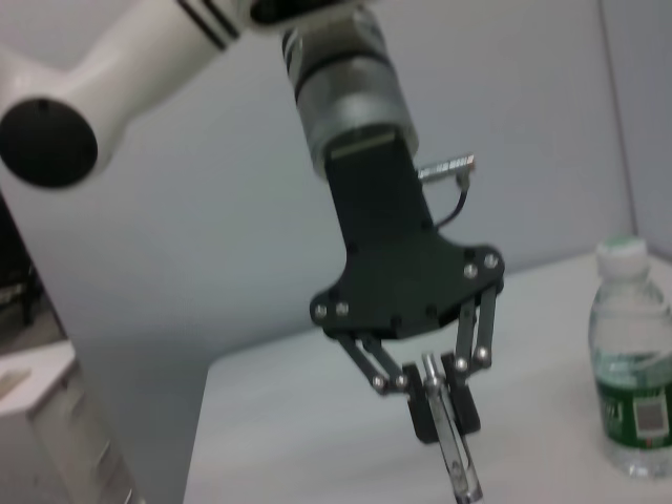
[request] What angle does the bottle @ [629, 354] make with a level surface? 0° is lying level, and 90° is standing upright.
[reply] 81°.
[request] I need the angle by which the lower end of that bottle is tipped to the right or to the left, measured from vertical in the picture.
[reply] 3° right.
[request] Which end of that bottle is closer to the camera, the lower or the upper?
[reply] Upper.
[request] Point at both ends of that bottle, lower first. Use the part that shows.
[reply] [635, 477] and [622, 238]
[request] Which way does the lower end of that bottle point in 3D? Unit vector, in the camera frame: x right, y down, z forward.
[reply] (0.14, 0.97, 0.19)
